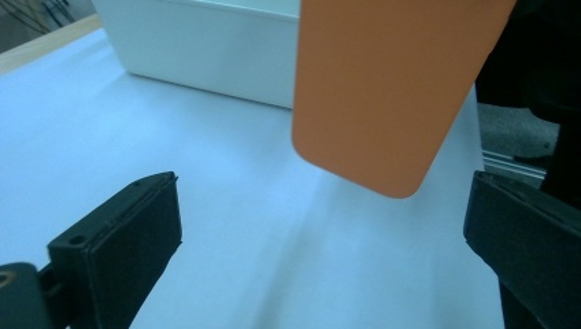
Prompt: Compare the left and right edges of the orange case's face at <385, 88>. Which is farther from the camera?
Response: Left

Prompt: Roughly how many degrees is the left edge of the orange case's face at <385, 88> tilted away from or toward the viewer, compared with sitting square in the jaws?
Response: Away by 29°

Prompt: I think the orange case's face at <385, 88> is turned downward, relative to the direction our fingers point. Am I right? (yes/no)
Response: Yes

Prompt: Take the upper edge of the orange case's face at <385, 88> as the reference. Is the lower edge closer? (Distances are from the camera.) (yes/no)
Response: No

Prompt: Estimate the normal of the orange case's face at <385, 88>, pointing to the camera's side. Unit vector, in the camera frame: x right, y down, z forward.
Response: [-0.48, 0.53, -0.70]

